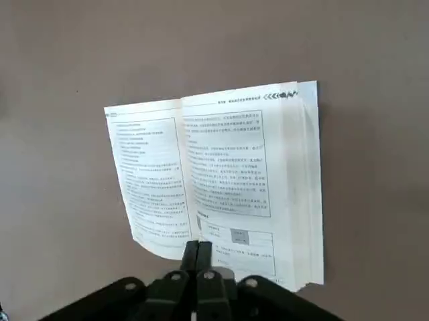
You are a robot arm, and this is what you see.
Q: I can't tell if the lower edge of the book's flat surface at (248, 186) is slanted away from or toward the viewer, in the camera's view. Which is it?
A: Away
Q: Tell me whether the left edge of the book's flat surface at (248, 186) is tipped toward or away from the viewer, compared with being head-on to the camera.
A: Away
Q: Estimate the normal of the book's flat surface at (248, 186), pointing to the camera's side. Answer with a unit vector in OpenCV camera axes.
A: [-0.50, 0.25, -0.83]
